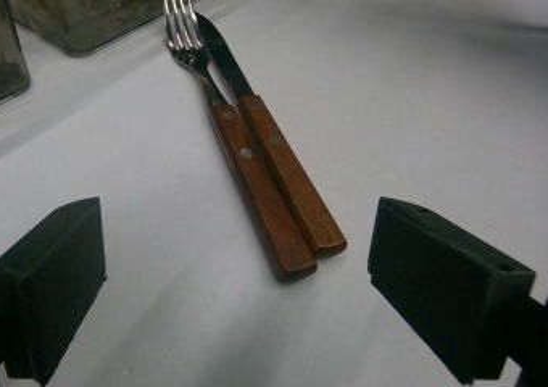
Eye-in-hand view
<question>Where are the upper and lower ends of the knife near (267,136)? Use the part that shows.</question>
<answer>(197,13) and (334,254)</answer>
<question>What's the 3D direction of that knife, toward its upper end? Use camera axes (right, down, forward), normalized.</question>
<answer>x=-0.38, y=-0.76, z=0.53</answer>
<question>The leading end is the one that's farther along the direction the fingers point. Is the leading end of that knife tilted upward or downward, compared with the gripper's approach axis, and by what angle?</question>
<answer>34 degrees upward</answer>
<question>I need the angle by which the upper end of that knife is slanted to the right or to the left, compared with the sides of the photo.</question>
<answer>30 degrees to the left</answer>
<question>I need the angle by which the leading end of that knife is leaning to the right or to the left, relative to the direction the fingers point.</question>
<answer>19 degrees to the left</answer>
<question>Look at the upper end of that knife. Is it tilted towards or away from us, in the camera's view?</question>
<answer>Away from us</answer>
